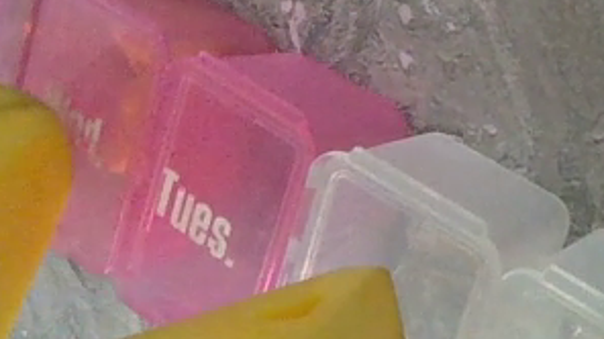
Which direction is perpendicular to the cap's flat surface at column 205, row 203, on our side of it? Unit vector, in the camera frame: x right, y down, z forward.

[-0.66, 0.12, -0.75]

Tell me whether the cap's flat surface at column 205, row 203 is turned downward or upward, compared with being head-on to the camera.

down

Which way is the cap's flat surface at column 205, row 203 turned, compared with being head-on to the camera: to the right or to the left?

left

